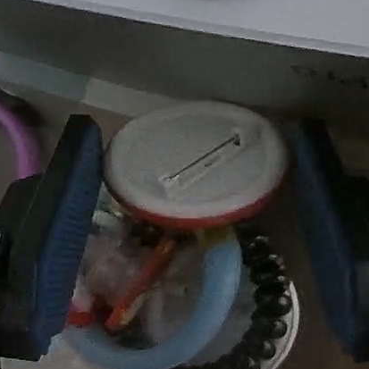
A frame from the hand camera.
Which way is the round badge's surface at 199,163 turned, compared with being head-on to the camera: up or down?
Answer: up
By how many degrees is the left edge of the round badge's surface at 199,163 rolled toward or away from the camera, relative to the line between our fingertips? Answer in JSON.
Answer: {"direction": "away", "degrees": 3}
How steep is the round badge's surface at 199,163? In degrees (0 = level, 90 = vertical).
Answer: 39°
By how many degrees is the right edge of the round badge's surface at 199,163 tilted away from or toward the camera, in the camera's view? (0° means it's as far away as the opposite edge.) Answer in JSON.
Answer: {"direction": "toward", "degrees": 4}
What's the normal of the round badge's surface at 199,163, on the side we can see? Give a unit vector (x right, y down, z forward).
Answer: x=-0.07, y=-0.70, z=-0.71
